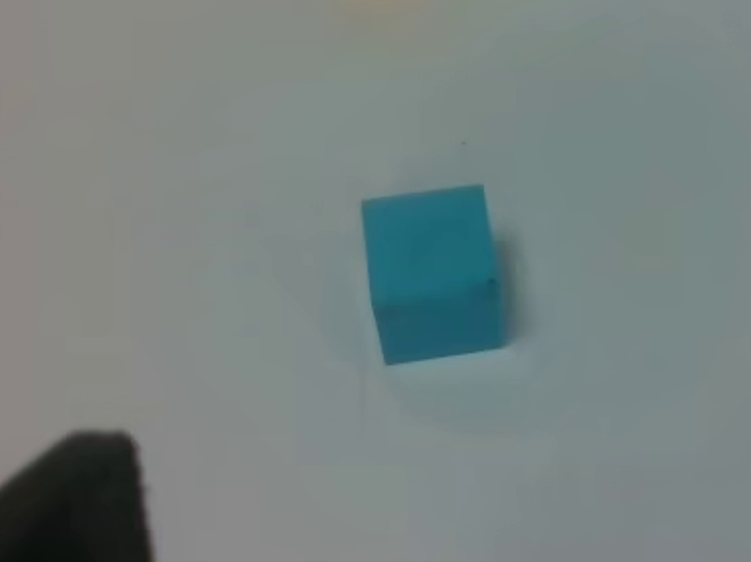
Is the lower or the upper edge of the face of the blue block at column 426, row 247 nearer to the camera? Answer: Lower.
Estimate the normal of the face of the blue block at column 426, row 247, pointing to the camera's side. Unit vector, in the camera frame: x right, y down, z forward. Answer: [-0.11, -0.48, -0.87]
